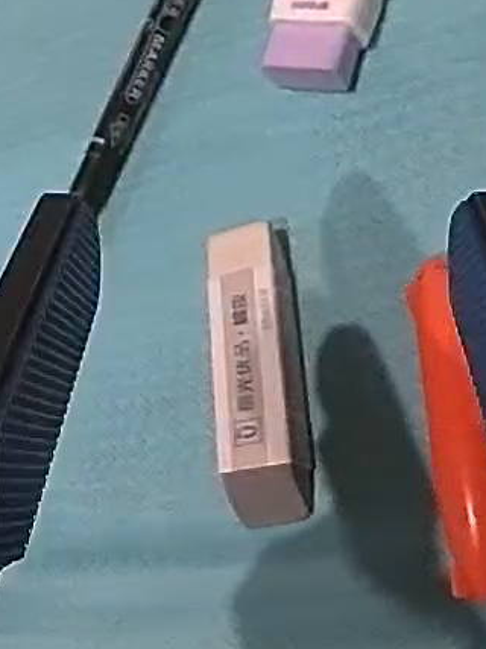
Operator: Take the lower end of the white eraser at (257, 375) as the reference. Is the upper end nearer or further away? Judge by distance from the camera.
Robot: further away
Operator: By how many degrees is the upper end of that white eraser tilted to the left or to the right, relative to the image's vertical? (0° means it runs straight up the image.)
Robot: 5° to the left
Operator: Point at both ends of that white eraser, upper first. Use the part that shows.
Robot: (245, 224) and (271, 526)
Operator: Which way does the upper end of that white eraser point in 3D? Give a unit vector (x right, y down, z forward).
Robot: (-0.07, -0.94, 0.34)
